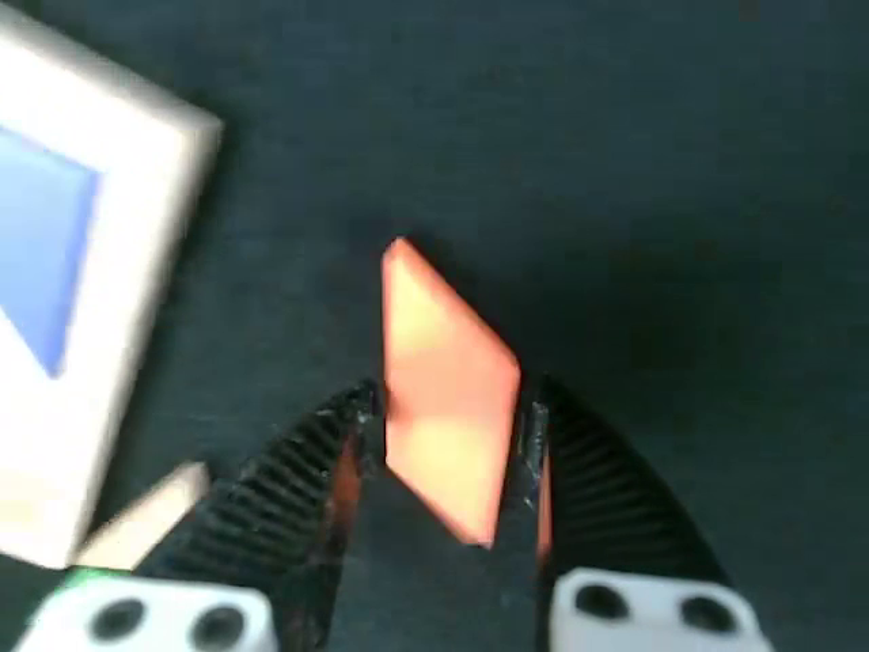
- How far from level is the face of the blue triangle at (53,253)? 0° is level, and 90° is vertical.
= 2 degrees
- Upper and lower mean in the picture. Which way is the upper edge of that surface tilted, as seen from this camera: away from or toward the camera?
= toward the camera
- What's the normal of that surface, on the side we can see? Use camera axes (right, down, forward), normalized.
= (-0.02, 0.56, -0.83)
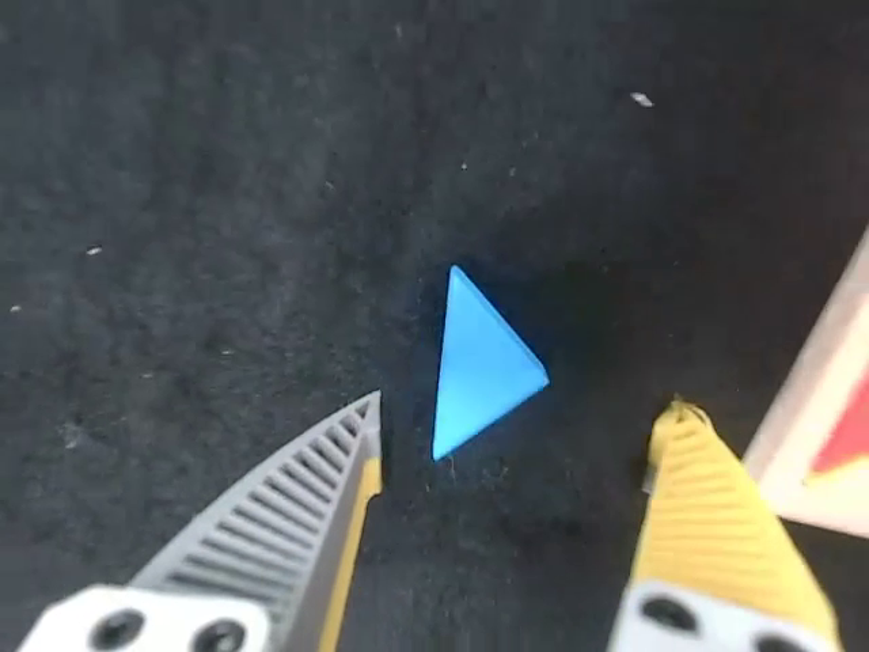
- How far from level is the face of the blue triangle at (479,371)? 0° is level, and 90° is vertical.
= 4 degrees
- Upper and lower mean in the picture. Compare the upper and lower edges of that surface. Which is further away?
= the lower edge
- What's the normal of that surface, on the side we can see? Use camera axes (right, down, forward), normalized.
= (-0.04, 0.38, -0.93)
